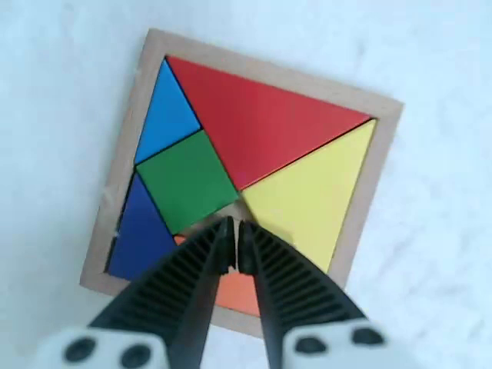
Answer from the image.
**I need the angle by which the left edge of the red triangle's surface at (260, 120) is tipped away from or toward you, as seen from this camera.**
toward me by 3°

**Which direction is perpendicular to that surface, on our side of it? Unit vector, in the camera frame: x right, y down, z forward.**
(0.01, 0.00, -1.00)

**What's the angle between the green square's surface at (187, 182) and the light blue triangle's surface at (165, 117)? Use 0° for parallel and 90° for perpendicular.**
1°

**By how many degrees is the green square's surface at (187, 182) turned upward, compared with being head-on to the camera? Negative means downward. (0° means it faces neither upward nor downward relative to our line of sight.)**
-2

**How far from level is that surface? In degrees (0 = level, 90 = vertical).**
2°

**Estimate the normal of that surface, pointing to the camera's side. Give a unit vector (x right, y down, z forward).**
(-0.04, 0.04, -1.00)

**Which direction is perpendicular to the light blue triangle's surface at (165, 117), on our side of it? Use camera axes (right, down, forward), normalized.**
(-0.05, 0.02, -1.00)

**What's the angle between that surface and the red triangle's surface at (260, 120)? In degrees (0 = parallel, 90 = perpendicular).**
4°

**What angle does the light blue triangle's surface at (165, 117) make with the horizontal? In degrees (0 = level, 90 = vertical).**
2°

